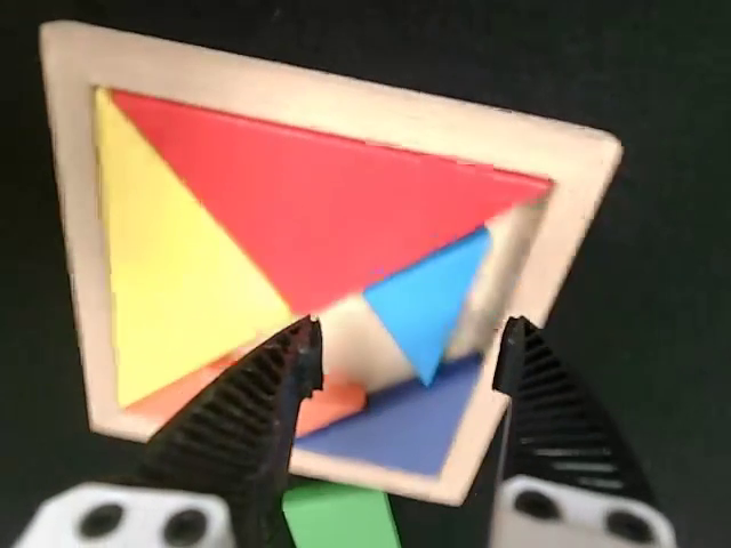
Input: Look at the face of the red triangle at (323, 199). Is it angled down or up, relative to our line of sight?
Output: Down.
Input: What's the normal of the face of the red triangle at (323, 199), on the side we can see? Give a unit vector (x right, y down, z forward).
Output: x=-0.03, y=0.52, z=-0.86
